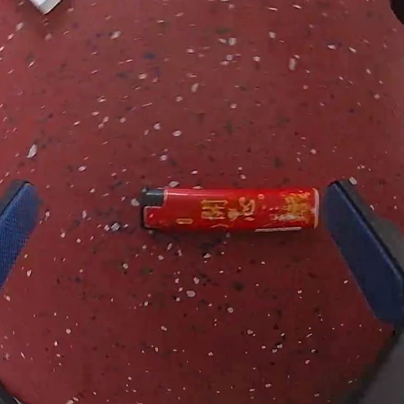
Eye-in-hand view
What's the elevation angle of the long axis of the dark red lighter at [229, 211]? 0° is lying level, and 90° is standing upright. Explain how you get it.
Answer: Ends: right [319, 207]; left [139, 208]
Axis, left to right (right, down, forward): (1.00, 0.02, -0.03)
Up: (-0.04, 0.13, -0.99)
Result: 1 degree
